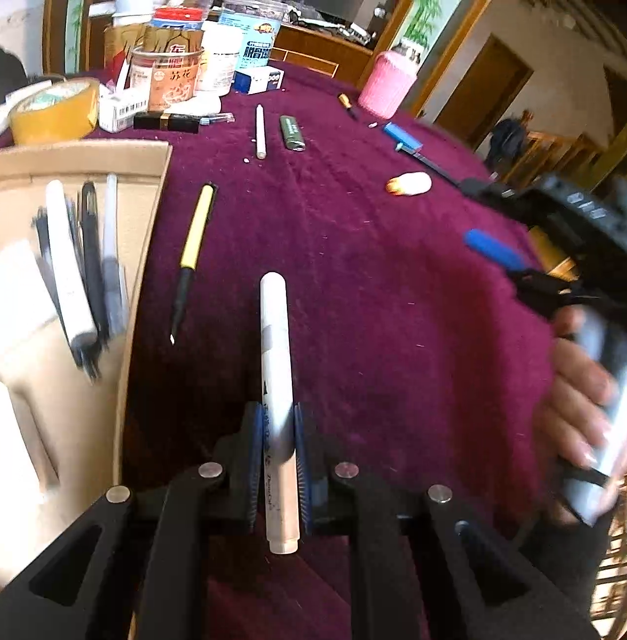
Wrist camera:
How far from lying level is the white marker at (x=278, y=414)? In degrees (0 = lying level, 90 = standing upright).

3°

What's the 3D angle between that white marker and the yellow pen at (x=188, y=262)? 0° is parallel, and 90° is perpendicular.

5°

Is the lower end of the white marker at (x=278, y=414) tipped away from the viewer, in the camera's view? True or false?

false

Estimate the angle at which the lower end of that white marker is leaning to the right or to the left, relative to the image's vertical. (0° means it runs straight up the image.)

2° right

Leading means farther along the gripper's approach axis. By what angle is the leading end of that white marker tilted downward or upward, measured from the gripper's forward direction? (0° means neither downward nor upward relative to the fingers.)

45° up

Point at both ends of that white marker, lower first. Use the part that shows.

(x=284, y=554) and (x=273, y=272)

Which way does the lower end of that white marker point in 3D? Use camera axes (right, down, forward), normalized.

[0.09, 0.85, -0.52]

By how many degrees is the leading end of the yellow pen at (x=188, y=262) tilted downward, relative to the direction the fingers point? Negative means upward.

-49

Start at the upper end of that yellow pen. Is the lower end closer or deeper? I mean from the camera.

closer

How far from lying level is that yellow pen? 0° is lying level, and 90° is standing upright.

2°

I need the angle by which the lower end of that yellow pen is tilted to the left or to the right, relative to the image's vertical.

13° left

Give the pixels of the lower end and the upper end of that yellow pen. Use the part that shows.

(x=172, y=344) and (x=210, y=182)

